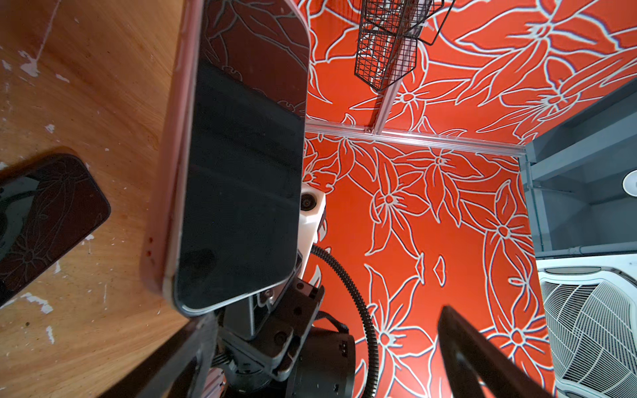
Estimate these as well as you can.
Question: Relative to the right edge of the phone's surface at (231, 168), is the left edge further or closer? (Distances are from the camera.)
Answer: closer

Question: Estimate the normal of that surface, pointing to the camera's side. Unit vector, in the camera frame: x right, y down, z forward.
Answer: x=0.83, y=0.05, z=-0.56

